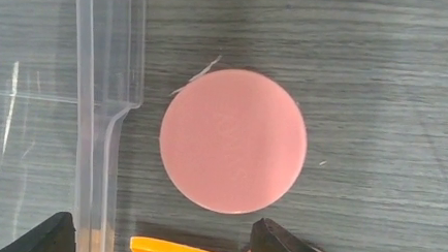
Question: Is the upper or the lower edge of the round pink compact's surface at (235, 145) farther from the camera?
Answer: Lower.

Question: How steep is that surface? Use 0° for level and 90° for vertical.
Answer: 0 degrees.

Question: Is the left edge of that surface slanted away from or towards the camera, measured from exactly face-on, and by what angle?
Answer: 4 degrees away.

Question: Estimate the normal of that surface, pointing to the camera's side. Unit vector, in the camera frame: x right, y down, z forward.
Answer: (-0.09, 0.14, -0.99)

